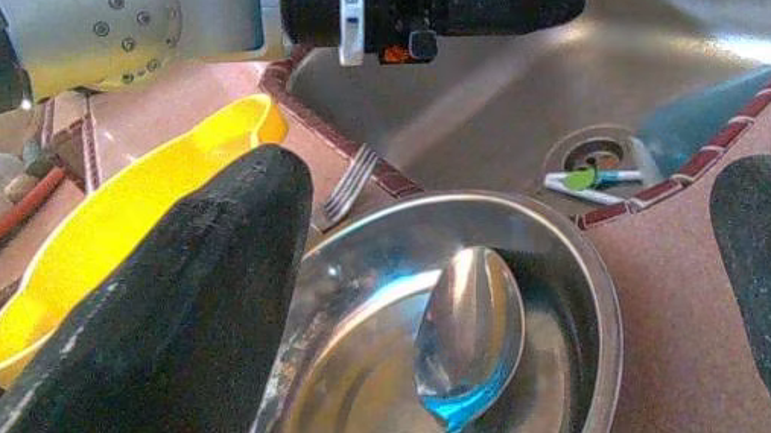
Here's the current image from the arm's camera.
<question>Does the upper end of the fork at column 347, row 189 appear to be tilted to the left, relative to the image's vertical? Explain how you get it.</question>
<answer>Ends: upper column 373, row 149; lower column 319, row 231
Result: Nope</answer>
